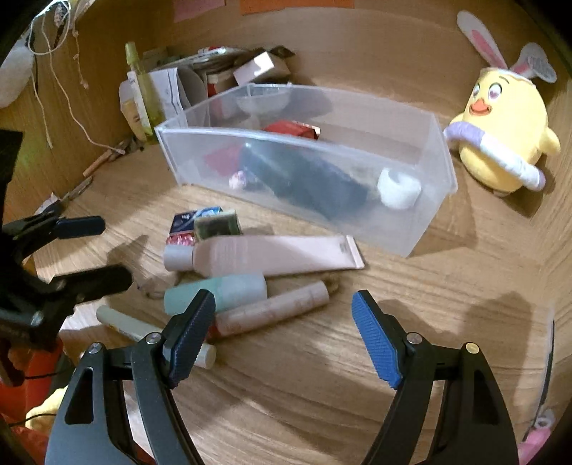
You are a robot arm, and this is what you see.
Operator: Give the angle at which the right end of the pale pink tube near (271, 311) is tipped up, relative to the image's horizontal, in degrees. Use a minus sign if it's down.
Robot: 19
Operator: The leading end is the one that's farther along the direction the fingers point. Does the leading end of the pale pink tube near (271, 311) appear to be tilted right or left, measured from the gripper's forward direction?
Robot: right
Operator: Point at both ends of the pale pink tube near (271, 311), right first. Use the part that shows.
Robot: (327, 290) and (214, 328)
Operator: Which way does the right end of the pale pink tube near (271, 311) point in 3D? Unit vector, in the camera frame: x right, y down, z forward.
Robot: x=0.93, y=-0.29, z=0.21
